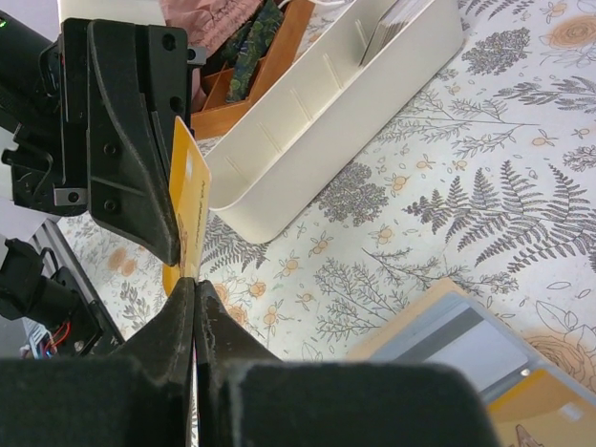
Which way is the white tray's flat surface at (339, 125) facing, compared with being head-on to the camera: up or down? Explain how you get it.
Normal (right, down, forward): (0.61, 0.47, -0.64)
Result: Down.
